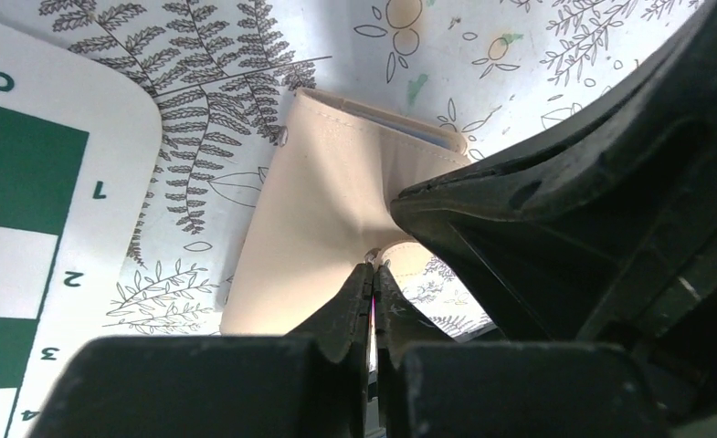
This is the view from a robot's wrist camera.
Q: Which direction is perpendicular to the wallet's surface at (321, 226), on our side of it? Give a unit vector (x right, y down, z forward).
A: (0.11, 0.47, -0.88)
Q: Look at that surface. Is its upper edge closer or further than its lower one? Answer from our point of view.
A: closer
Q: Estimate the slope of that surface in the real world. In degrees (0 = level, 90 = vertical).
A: 16°
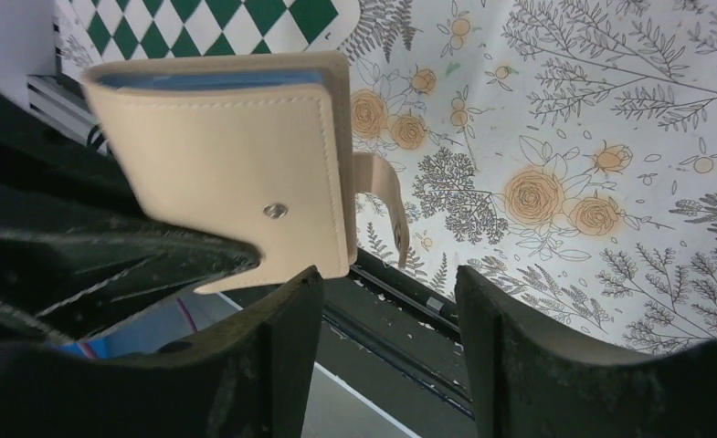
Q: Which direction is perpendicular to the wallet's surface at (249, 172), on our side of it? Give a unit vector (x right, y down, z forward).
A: (0.02, 0.73, -0.69)
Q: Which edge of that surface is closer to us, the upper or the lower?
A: the upper edge
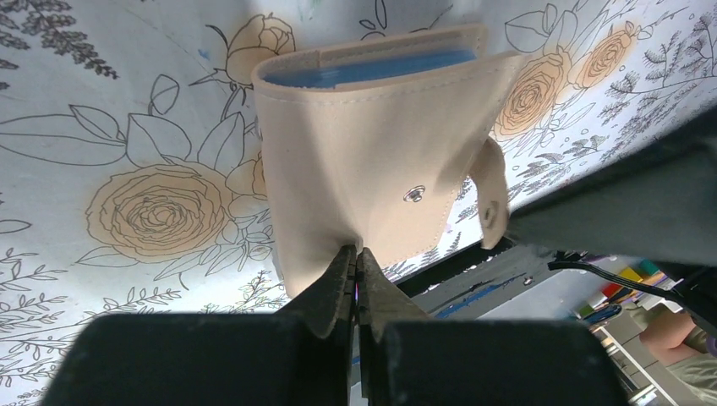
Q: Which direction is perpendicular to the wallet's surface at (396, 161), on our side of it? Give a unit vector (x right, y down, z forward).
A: (0.43, 0.70, -0.57)
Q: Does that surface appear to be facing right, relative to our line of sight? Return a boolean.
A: true
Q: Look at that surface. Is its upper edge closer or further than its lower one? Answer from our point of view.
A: closer
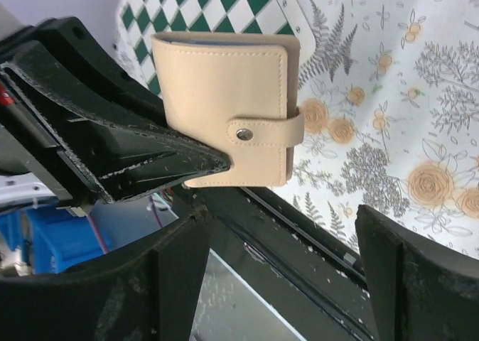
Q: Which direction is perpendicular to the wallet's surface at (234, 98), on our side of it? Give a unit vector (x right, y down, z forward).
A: (-0.18, 0.66, -0.73)
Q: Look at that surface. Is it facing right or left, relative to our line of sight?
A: left
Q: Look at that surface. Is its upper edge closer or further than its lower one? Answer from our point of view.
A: closer
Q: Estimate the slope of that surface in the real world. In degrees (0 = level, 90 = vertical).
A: 44°
